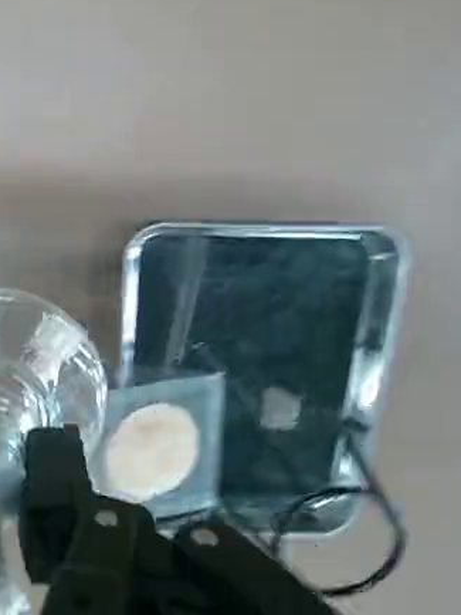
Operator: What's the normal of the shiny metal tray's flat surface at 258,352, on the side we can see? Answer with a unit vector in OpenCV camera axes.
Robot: x=0.32, y=0.29, z=-0.90
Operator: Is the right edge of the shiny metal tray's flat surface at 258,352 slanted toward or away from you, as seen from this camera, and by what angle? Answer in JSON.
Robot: {"direction": "away", "degrees": 22}
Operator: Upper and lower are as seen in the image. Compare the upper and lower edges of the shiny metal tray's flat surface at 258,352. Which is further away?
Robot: Lower
